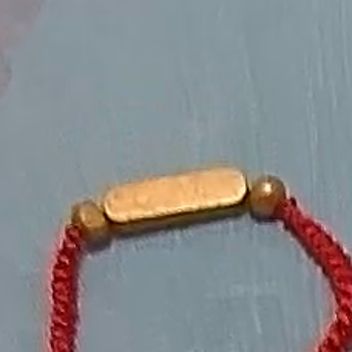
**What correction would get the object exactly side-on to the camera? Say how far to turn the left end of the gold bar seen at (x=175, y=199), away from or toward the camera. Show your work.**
Ends: left (x=102, y=213); right (x=248, y=186)
Axis, right to left (right, down, forward): x=-0.98, y=0.16, z=0.07
Result: turn it 5 deg toward the camera

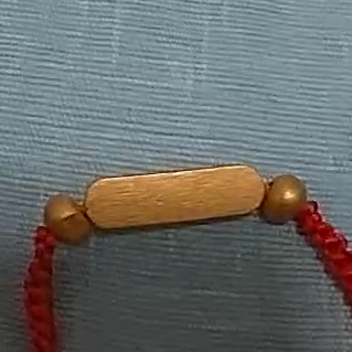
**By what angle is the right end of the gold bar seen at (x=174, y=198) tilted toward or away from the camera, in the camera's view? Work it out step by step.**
Ends: right (x=264, y=185); left (x=84, y=208)
Axis, left to right (right, down, forward): x=0.98, y=-0.12, z=0.15
Result: 8 deg away from the camera

